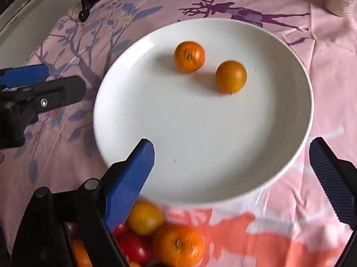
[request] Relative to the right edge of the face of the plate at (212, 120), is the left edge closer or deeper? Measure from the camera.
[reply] Deeper.
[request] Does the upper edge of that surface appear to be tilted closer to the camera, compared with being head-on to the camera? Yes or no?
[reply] No.
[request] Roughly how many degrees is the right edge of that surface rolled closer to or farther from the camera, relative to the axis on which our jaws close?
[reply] Closer by 3 degrees.
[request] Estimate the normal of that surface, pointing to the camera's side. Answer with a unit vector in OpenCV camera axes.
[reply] (-0.27, -0.40, -0.88)
